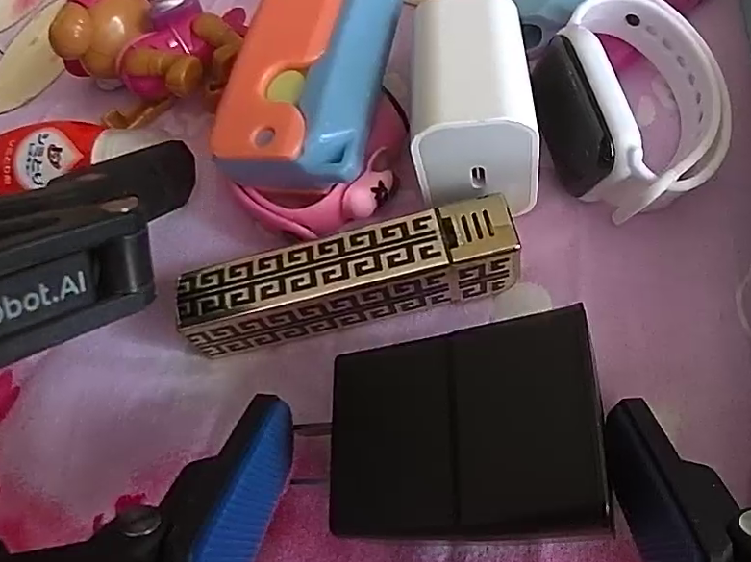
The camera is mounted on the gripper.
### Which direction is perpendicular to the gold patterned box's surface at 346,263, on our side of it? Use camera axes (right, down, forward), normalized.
[-0.19, -0.44, -0.88]

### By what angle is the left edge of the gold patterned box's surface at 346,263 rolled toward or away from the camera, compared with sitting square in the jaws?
5° away from the camera.

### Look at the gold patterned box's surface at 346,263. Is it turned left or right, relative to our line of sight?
Left.

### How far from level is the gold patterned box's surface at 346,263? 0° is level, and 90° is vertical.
4°.

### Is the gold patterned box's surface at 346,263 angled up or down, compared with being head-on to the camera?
Up.

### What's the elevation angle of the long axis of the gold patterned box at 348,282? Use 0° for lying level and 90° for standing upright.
0°.

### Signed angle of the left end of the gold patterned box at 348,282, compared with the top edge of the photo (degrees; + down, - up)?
15

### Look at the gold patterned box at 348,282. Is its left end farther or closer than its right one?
Farther.

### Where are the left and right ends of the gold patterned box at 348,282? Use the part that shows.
178,329 and 518,235

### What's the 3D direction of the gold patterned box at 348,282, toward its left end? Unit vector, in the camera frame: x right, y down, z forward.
[-0.96, 0.27, 0.09]

